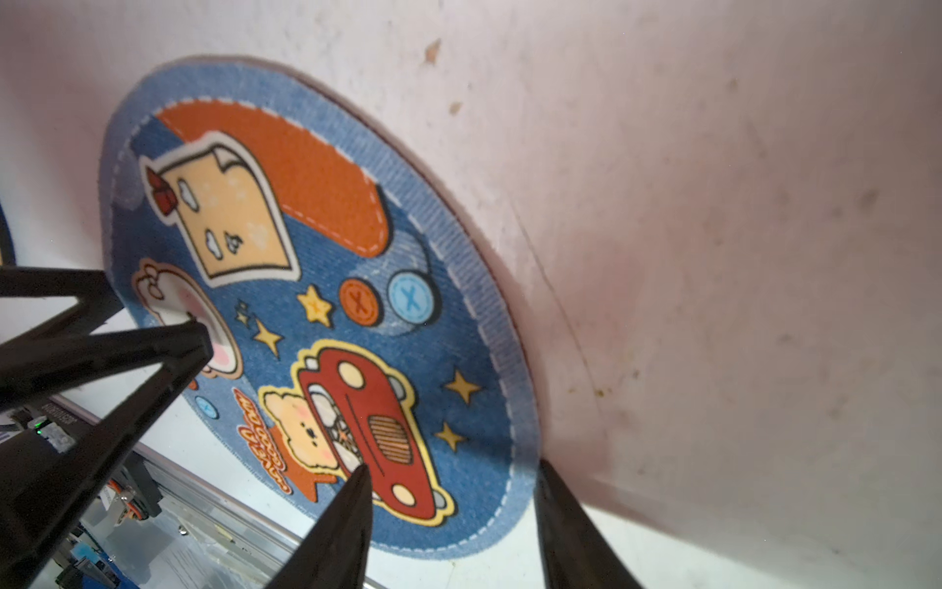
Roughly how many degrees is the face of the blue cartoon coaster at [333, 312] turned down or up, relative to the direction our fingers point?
down by 1°
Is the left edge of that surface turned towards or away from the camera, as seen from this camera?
away from the camera
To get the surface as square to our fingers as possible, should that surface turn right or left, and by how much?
turn it right by 21°
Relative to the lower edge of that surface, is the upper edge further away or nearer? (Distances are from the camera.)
nearer
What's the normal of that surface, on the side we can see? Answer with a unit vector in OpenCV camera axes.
(-0.35, 0.43, -0.83)
